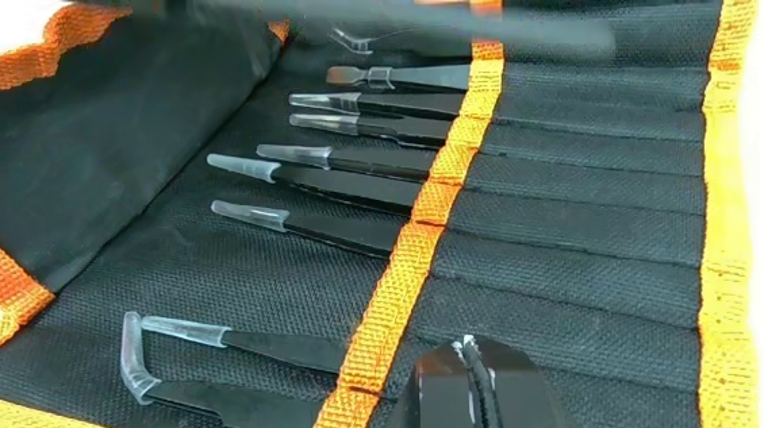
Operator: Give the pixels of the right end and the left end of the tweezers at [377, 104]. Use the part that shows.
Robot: [462, 108] and [289, 100]
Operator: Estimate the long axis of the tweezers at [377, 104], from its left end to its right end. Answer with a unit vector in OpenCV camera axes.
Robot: (0.92, 0.10, -0.38)
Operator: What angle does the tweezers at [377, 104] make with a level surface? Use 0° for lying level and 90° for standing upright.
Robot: 2°
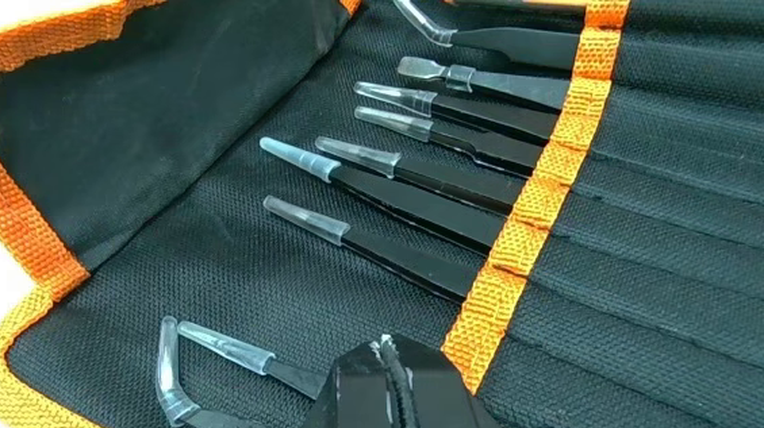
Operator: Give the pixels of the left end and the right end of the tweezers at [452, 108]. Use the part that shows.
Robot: [354, 88] and [554, 129]
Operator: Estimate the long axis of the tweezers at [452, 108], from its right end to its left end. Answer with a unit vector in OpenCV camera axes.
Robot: (-0.90, -0.27, 0.34)
